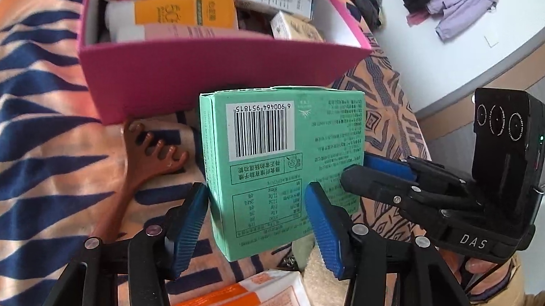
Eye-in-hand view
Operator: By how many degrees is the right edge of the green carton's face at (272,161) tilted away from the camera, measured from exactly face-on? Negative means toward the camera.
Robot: 31
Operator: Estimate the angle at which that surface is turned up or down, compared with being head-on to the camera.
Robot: 13 deg down.
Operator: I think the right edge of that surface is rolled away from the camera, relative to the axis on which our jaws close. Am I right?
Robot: Yes.
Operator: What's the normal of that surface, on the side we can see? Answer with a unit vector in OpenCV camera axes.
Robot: [0.50, 0.16, -0.85]
